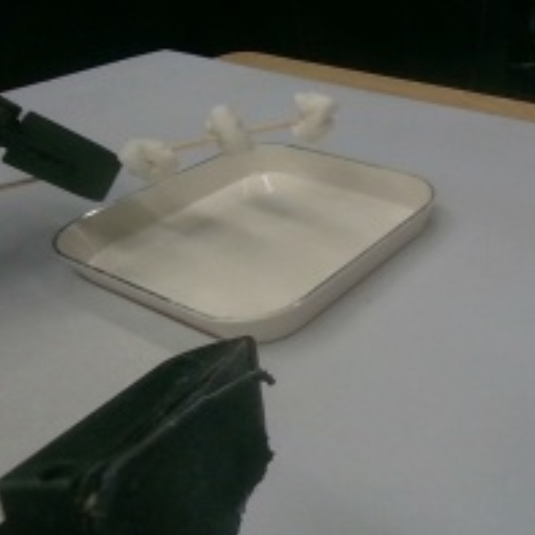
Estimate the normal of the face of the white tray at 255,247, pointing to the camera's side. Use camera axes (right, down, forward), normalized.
[-0.21, -0.83, -0.52]
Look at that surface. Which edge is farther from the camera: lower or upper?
upper
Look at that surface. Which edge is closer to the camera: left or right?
right
